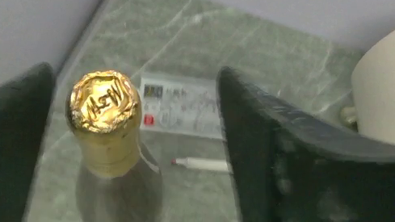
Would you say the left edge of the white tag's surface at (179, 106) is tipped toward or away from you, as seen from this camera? Toward
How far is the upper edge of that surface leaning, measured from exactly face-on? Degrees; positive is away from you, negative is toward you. 23
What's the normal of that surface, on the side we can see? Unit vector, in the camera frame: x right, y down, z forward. (0.18, -0.38, -0.91)
